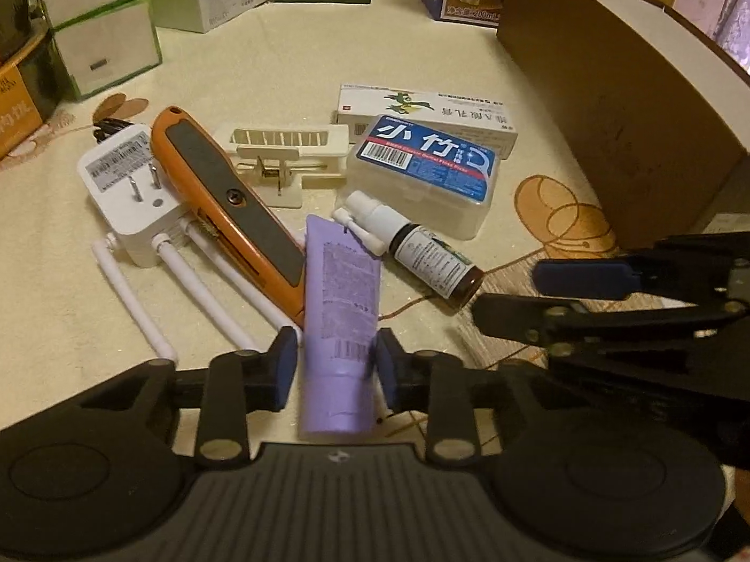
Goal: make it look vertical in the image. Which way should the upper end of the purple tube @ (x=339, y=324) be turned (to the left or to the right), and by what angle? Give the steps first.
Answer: Ends: upper (x=343, y=215); lower (x=336, y=433)
Result: turn it to the left by 2°
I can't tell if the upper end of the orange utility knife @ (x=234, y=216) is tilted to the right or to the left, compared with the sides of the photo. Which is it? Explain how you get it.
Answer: Ends: upper (x=157, y=115); lower (x=314, y=315)
Result: to the left
